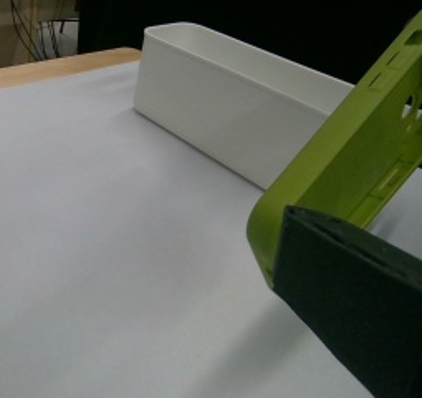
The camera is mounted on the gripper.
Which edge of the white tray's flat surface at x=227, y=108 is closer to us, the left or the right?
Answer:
Right
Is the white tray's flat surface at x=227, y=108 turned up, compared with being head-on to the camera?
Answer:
No
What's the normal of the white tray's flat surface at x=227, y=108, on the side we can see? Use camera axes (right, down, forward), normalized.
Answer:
x=-0.54, y=0.39, z=-0.75
